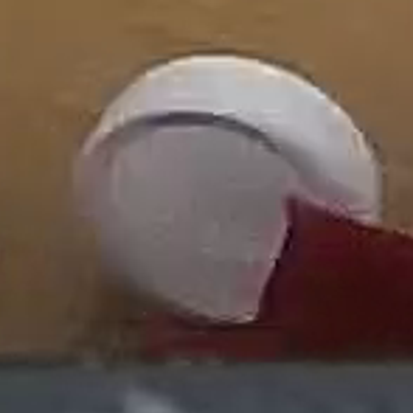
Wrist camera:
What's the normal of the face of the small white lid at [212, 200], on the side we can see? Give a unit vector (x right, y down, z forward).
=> [-0.31, 0.02, -0.95]
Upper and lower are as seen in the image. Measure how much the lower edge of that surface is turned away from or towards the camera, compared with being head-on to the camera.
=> Away from the camera by 1°
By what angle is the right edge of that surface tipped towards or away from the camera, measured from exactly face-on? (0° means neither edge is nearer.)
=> Towards the camera by 18°
